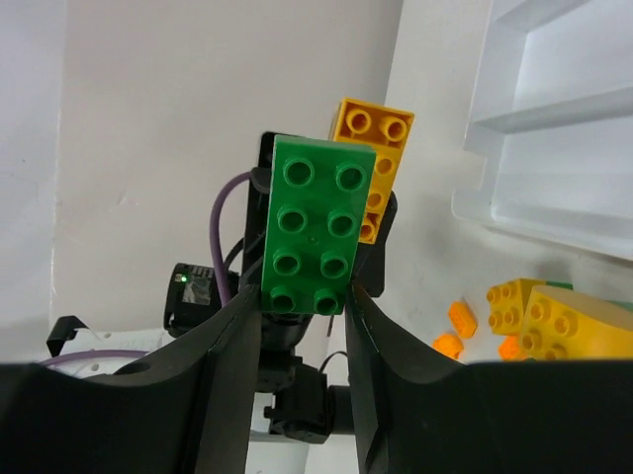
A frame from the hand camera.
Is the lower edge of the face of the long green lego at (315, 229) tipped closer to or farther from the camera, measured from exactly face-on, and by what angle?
23 degrees farther from the camera

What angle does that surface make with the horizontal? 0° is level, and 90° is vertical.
83 degrees

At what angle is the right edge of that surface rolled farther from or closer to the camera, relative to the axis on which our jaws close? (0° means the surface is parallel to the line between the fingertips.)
1 degree closer to the camera

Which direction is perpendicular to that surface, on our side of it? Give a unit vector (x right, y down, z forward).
[-0.03, 0.41, -0.91]

